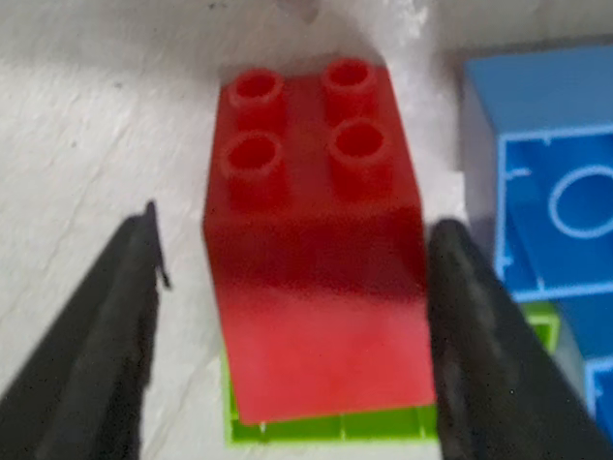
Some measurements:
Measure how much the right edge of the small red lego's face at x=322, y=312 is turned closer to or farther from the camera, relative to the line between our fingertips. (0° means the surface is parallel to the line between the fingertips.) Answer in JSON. {"direction": "none", "degrees": 0}
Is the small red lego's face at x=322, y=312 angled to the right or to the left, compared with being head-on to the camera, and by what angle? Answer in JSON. {"direction": "right", "degrees": 4}
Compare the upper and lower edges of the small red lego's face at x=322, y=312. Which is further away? Lower
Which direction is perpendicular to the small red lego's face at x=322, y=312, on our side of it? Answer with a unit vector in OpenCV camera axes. (0.03, 0.69, -0.73)
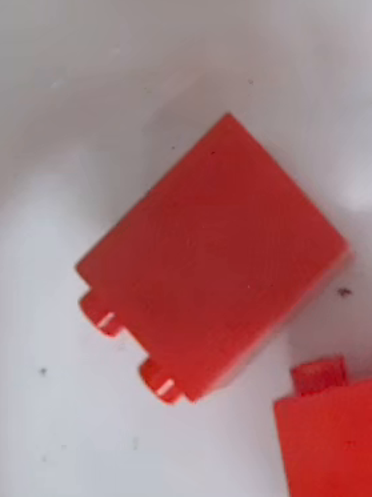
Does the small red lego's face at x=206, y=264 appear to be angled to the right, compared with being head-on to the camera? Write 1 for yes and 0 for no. 0
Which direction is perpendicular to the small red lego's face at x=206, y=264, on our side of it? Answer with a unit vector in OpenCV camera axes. (-0.21, -0.05, -0.98)
